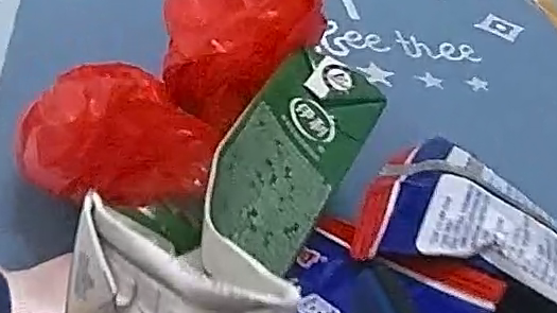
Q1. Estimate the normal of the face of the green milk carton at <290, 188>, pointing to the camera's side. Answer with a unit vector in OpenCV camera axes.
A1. [0.70, -0.38, -0.61]

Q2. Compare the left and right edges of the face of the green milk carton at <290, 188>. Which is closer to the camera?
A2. left

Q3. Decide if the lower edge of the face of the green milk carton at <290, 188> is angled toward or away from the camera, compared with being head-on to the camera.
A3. toward

